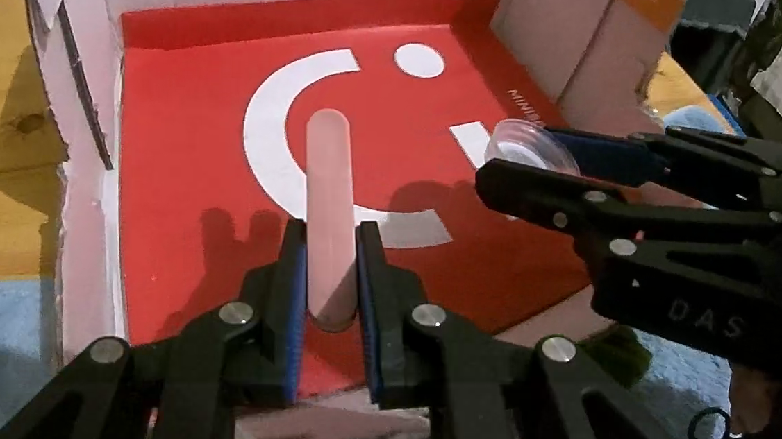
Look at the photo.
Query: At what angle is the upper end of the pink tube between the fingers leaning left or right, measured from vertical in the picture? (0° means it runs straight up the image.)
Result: left by 1°
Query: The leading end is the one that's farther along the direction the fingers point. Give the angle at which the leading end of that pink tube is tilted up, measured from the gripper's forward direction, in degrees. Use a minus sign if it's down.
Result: 48
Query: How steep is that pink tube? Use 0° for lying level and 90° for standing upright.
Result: 15°
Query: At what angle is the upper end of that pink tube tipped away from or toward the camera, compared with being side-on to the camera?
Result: away by 15°
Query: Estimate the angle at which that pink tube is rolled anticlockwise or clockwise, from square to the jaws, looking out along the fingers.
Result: anticlockwise by 2°
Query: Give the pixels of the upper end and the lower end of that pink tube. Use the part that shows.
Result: (328, 109) and (333, 333)
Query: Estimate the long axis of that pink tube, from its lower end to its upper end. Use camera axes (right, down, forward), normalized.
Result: x=-0.07, y=-0.97, z=0.24
